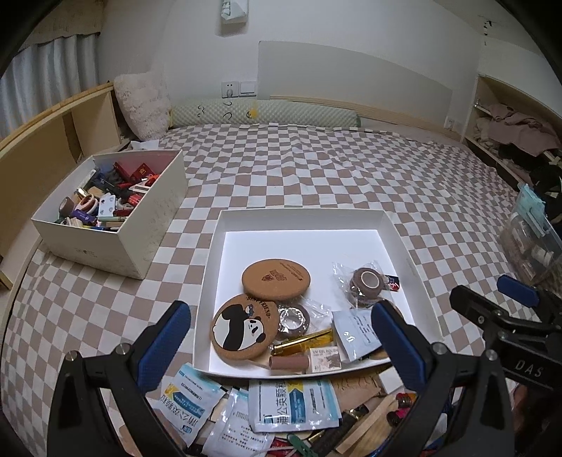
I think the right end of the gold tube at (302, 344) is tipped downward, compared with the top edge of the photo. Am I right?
no
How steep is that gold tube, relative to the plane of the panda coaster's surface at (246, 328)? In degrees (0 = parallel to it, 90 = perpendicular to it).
20 degrees
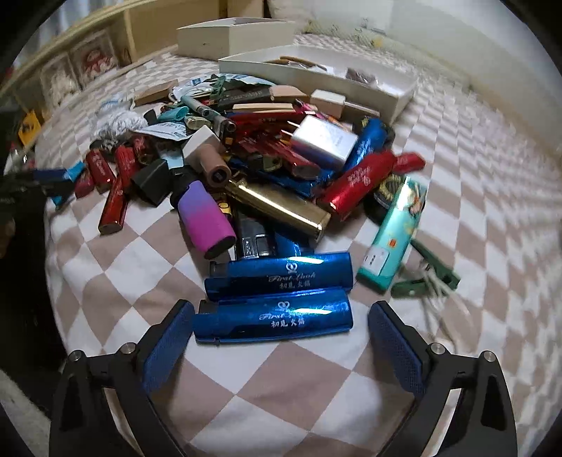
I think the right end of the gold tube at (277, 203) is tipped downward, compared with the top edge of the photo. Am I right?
yes
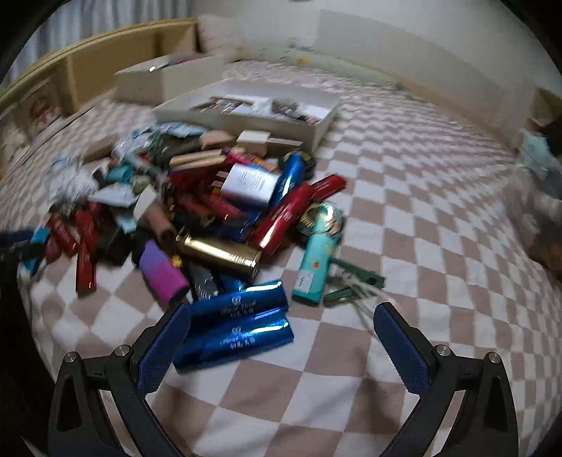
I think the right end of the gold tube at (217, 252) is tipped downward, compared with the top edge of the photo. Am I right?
yes
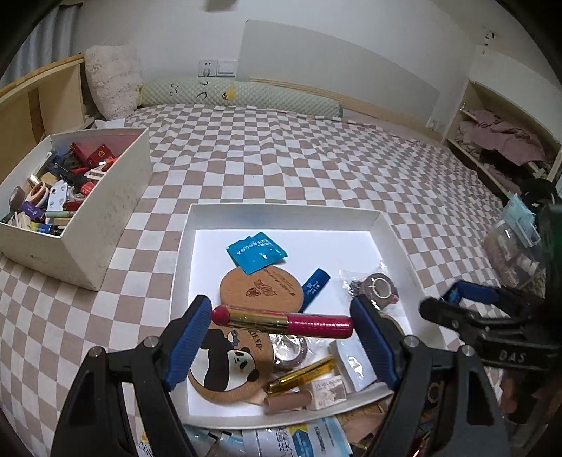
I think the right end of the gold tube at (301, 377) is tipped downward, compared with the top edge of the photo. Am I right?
no
